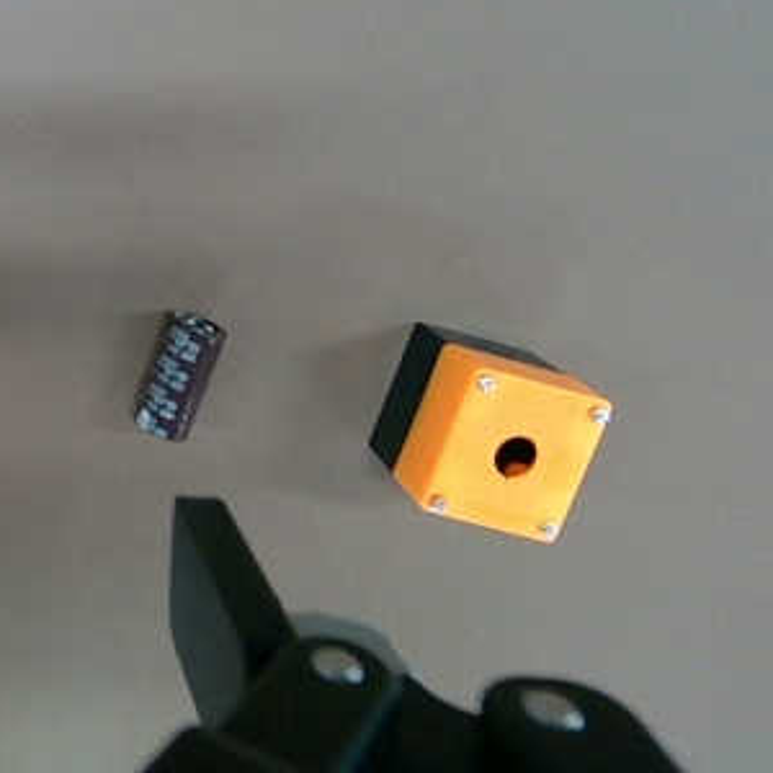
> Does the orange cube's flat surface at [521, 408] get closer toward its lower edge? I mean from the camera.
No.
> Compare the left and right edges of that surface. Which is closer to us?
Left.
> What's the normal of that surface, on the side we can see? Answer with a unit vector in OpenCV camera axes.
(0.39, 0.37, -0.84)
